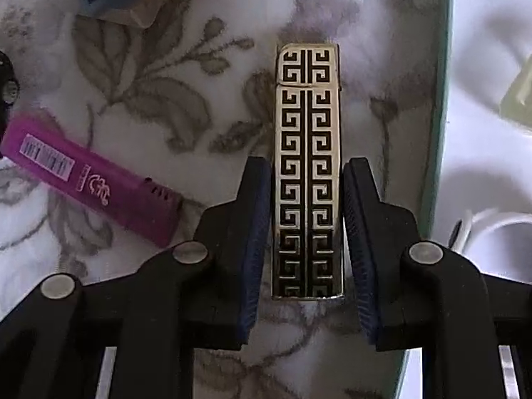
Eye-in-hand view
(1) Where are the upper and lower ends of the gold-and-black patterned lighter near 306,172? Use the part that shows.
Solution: 307,43 and 306,300
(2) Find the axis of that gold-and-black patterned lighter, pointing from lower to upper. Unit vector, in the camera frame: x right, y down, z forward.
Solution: x=0.03, y=-0.99, z=0.10
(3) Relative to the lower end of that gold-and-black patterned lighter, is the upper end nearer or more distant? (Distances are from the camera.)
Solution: more distant
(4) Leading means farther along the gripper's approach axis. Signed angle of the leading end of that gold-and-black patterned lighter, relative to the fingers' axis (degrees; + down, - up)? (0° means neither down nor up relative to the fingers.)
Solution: -51
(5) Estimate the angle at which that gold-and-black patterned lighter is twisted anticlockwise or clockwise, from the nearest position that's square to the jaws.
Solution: 0 deg
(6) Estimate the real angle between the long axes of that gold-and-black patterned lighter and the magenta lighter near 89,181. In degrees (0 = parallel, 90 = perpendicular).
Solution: 69 deg
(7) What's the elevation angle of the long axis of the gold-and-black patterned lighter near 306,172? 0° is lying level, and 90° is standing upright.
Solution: 5 deg
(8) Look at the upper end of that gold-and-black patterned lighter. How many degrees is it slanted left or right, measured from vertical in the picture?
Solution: 0 deg
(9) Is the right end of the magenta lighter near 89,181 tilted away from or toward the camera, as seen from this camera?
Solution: toward the camera
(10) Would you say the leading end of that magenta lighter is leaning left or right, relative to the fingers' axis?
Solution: left
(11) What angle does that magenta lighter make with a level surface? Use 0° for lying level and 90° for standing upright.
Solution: 1 deg
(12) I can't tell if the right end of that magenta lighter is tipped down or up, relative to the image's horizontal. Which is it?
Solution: down
